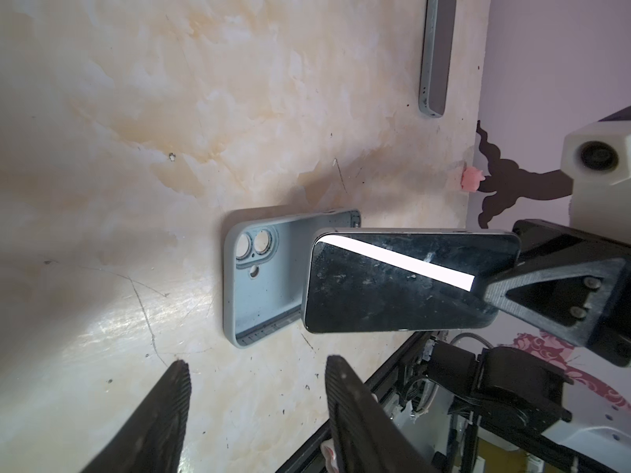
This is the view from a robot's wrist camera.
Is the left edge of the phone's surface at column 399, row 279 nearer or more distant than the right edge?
Nearer

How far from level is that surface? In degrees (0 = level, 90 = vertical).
35 degrees

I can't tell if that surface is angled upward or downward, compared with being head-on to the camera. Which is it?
Down

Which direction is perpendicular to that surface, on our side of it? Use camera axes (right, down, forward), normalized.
(0.32, 0.33, -0.89)

